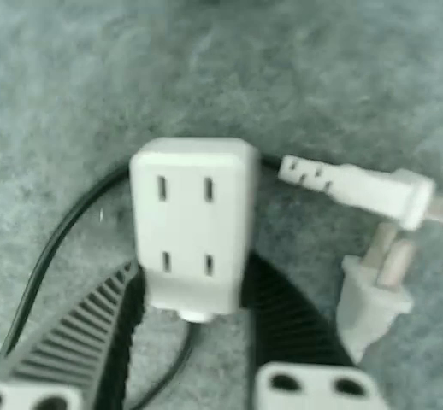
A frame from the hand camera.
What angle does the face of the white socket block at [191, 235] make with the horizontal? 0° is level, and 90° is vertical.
16°.
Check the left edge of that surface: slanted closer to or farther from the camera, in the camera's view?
Farther from the camera.
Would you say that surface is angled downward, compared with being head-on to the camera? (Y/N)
Y
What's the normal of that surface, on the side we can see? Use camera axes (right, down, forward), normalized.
(-0.15, 0.38, -0.91)
